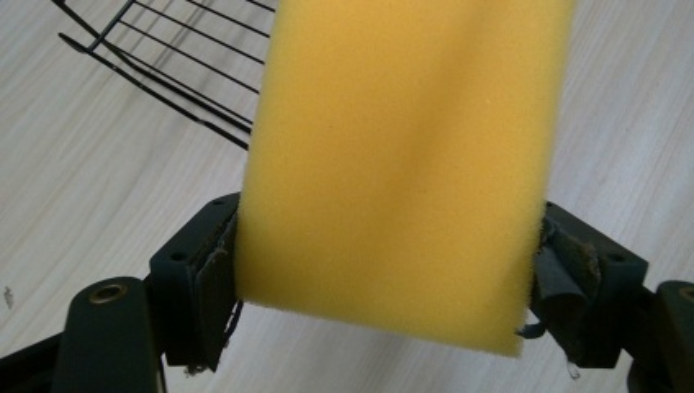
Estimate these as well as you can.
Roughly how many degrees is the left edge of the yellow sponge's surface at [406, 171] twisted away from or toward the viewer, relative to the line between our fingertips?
7° away
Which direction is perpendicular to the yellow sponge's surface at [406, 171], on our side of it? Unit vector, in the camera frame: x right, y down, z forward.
[-0.12, 0.02, -0.99]
